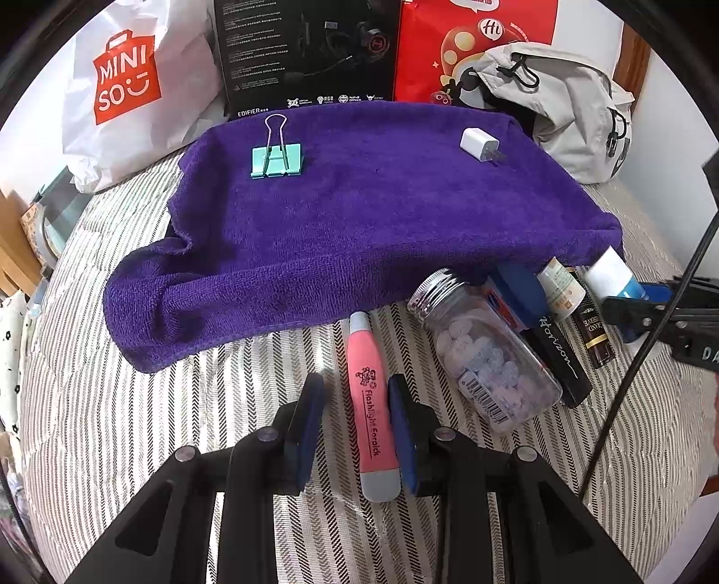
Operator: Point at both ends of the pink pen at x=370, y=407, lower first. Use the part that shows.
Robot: x=381, y=502 and x=358, y=311
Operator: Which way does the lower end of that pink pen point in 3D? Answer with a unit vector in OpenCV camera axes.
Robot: (0.11, 0.83, -0.55)
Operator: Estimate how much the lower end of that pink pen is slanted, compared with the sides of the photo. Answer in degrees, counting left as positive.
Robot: -7
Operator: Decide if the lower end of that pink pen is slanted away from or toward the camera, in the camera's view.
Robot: Toward the camera.
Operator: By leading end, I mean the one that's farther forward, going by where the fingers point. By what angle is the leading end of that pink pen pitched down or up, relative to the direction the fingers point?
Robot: Up by 45°.
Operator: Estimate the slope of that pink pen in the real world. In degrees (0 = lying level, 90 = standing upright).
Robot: 1°.
